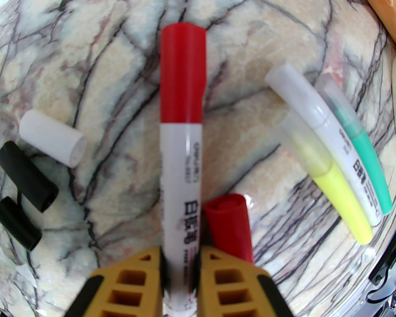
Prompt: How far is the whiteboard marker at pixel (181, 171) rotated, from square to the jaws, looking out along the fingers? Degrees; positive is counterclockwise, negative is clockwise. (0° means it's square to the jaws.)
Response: 0

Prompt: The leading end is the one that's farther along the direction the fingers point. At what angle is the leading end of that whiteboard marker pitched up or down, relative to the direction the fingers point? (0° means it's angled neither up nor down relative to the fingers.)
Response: 69° up

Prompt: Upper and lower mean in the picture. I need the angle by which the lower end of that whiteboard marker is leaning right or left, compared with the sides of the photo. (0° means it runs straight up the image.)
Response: 1° left

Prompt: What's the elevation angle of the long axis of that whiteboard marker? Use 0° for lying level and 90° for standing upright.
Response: 2°

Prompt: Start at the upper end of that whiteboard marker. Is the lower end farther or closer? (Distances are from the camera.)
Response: Farther

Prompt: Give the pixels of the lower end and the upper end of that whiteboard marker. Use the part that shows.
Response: (179, 316) and (183, 23)

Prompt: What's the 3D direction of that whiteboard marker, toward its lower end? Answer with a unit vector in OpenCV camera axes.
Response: (-0.02, 0.99, 0.14)

